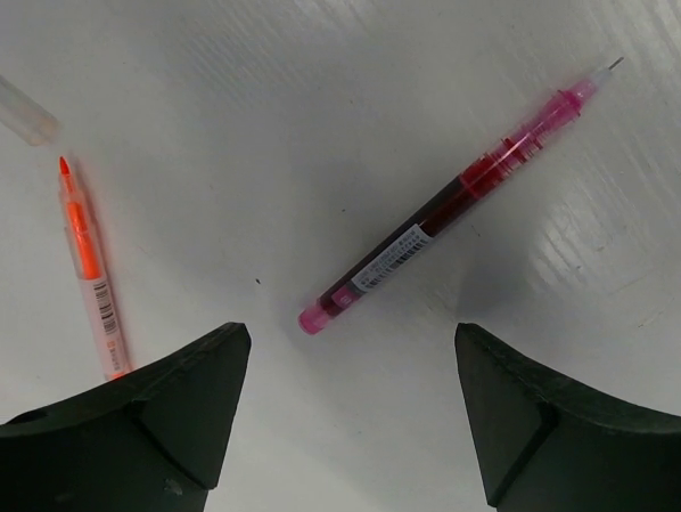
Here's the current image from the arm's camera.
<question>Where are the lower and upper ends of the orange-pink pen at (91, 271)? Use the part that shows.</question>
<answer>(118, 377) and (62, 157)</answer>
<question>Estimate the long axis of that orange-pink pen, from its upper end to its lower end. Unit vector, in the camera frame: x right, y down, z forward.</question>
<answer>(-0.07, 0.87, 0.48)</answer>
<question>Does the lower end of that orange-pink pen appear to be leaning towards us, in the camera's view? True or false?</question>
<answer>False.</answer>
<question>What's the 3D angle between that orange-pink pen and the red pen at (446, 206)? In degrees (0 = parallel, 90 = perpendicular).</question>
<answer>38°.</answer>
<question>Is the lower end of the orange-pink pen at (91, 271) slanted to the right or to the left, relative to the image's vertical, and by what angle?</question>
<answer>14° right.</answer>
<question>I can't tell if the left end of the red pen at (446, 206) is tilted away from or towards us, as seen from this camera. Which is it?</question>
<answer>Away.</answer>
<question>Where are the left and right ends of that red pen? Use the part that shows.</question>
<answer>(302, 328) and (623, 58)</answer>
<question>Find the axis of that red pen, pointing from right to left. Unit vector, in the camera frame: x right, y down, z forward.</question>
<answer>(-0.67, 0.60, 0.44)</answer>
